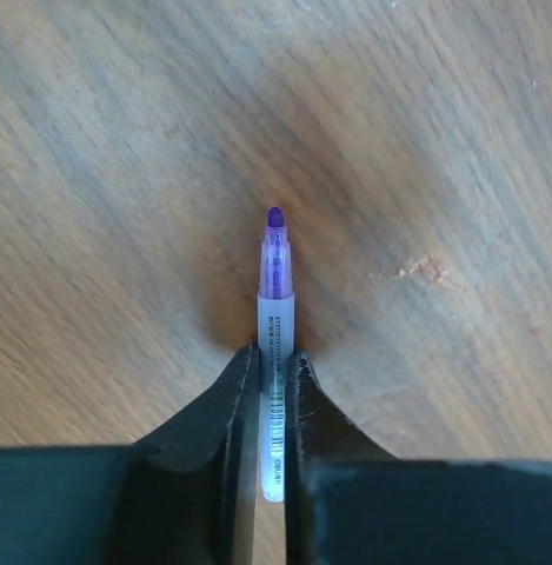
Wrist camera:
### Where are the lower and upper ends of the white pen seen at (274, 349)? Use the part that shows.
(270, 502) and (278, 207)

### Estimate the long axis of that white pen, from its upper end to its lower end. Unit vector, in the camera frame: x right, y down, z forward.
[-0.03, 0.95, 0.32]

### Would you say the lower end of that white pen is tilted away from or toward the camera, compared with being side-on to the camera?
Away from the camera.

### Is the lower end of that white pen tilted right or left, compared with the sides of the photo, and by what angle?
Left by 2 deg.

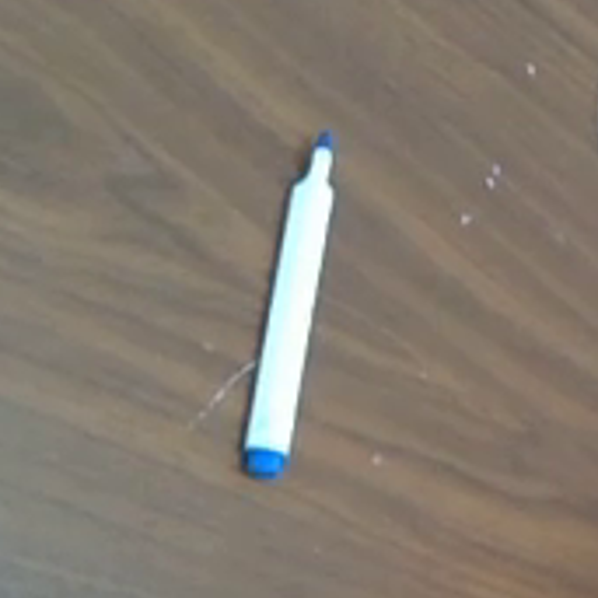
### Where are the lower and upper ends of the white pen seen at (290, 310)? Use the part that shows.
(258, 478) and (325, 133)

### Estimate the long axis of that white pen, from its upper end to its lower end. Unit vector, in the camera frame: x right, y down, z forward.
[-0.20, 0.90, -0.40]

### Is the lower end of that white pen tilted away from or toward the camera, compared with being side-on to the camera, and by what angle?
Toward the camera by 23 deg.

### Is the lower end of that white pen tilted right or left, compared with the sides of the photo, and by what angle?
Left by 11 deg.

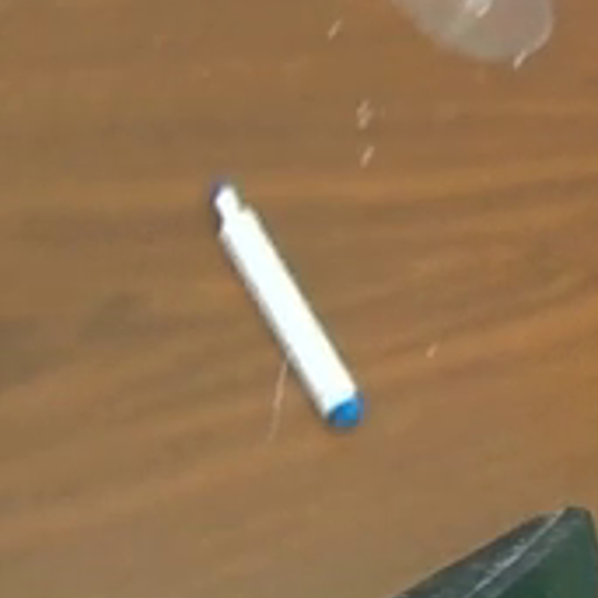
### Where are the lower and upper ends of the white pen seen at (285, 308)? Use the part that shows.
(353, 425) and (214, 186)

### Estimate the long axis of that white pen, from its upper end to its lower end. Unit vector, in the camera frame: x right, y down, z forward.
[0.42, 0.79, -0.45]

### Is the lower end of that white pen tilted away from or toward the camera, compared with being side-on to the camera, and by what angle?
Toward the camera by 27 deg.

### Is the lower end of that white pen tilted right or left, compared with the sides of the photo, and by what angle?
Right by 30 deg.

